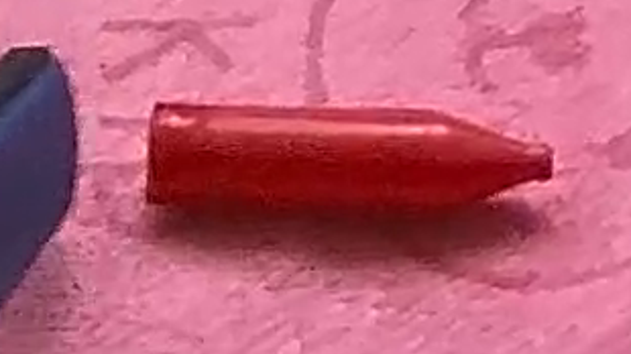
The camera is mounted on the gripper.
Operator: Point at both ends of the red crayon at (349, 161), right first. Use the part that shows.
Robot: (550, 163) and (147, 154)
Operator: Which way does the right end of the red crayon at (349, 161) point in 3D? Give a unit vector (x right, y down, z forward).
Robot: (0.99, 0.02, -0.13)
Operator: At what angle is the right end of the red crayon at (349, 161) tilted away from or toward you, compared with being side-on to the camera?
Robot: 7 degrees toward
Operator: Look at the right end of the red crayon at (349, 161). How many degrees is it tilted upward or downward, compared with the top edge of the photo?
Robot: 1 degree down
